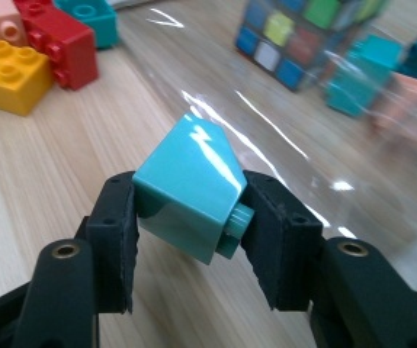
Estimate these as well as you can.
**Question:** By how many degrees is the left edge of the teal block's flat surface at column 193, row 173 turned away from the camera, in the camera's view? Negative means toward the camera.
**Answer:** -6

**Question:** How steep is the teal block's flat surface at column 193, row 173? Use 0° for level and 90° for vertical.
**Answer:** 5 degrees

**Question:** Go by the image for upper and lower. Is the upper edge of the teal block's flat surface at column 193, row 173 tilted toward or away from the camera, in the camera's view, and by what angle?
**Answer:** 32 degrees away

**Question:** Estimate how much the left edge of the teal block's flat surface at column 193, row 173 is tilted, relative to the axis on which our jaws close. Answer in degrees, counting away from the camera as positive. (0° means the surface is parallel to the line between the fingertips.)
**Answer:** 1

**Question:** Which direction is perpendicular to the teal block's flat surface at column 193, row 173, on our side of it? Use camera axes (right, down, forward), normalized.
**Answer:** x=0.12, y=-0.52, z=-0.85

